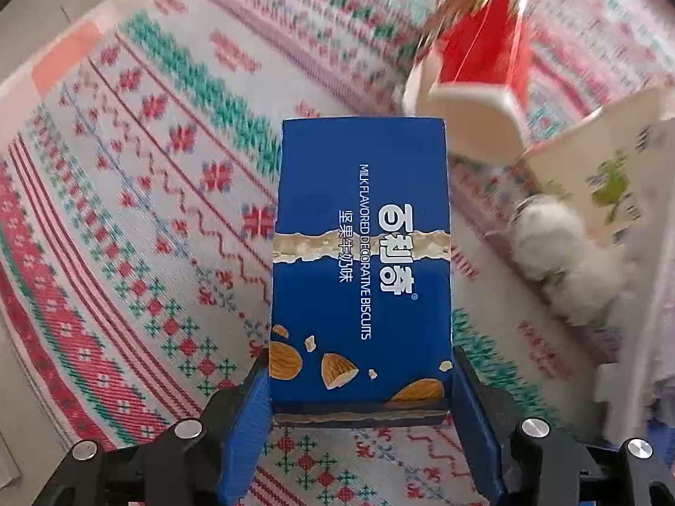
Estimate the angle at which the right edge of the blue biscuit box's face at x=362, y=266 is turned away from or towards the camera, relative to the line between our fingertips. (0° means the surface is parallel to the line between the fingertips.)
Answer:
towards by 2 degrees
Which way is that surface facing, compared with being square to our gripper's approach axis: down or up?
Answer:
up
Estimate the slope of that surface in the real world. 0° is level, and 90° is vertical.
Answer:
8 degrees
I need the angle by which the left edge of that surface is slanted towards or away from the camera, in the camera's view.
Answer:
away by 2 degrees
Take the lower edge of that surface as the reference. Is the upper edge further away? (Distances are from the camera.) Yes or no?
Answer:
yes
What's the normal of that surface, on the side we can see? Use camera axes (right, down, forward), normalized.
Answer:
(-0.09, -0.20, -0.98)
